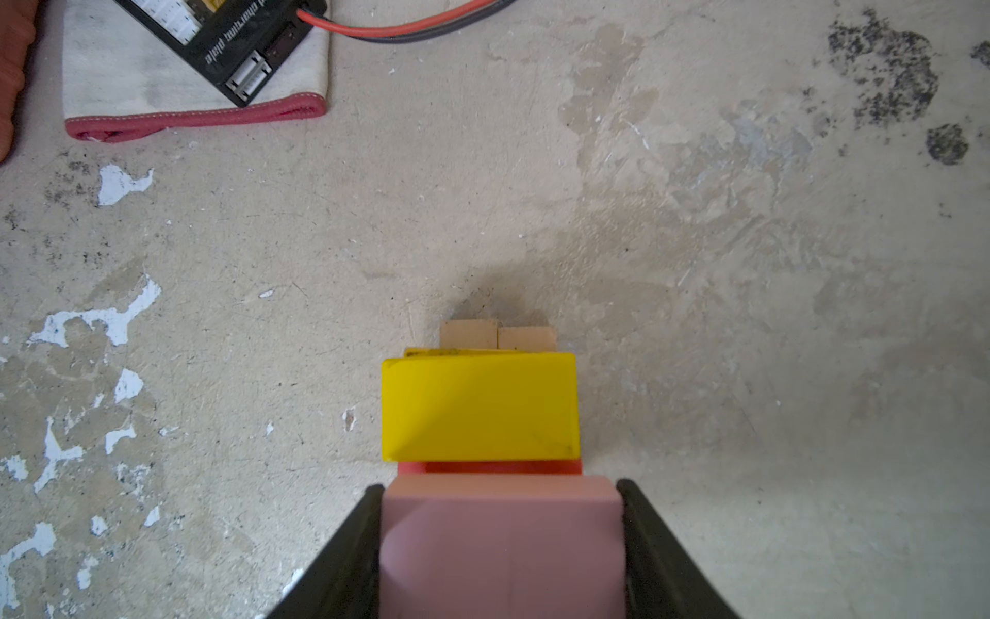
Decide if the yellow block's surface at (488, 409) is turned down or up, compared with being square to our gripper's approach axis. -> Up
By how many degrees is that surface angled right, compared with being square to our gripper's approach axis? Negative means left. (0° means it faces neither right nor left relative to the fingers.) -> -4
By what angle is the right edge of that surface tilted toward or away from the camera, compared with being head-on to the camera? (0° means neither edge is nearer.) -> 3° toward
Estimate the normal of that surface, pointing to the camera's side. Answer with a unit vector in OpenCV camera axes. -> [-0.04, -0.12, -0.99]
